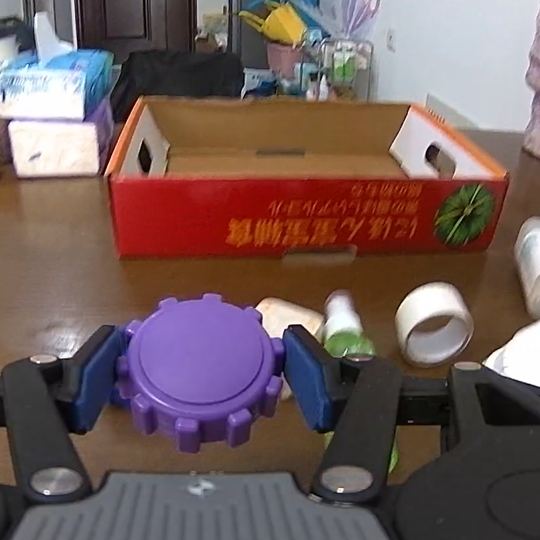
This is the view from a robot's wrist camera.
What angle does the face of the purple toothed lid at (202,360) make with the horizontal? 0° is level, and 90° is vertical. 14 degrees
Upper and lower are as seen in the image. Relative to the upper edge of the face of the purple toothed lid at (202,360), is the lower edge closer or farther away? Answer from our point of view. closer
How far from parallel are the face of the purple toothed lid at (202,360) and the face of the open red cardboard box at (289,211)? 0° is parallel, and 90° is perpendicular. 79 degrees
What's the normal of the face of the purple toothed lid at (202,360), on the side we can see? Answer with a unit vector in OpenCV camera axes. (0.06, -0.66, -0.75)
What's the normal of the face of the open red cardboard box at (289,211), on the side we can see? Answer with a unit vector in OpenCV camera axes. (0.12, 0.61, -0.78)
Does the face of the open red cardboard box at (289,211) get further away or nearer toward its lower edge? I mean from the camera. further away
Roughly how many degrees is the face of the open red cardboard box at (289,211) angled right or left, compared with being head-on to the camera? right by 11 degrees
